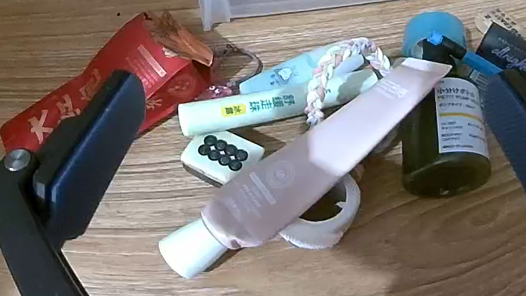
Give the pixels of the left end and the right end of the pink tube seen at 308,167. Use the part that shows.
166,262 and 439,55
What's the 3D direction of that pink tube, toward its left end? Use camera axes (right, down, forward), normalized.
[-0.80, 0.60, 0.01]
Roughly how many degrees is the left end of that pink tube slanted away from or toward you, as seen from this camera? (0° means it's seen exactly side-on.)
3 deg toward me
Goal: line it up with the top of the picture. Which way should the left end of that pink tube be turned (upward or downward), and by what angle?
turn it 37 deg upward
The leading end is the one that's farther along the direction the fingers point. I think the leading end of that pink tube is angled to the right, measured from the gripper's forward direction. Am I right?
yes
